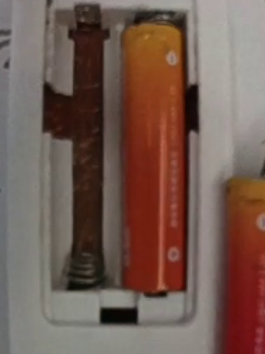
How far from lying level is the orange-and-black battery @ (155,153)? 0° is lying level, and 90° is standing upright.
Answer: 0°
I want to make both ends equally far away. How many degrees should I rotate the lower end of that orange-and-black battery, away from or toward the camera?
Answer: turn it 8° away from the camera
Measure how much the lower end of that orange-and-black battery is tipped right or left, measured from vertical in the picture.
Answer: 0°
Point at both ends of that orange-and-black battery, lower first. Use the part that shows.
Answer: (154,292) and (155,14)
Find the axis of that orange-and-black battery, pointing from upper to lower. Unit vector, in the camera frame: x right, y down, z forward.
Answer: (-0.01, 1.00, -0.07)
